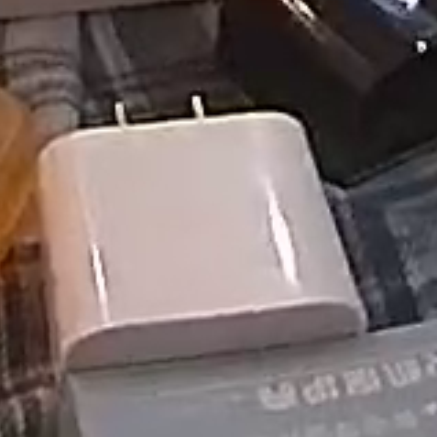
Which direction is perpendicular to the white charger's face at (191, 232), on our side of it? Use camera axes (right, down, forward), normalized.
[0.05, -0.63, -0.78]
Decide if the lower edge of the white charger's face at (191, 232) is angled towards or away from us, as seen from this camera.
Towards
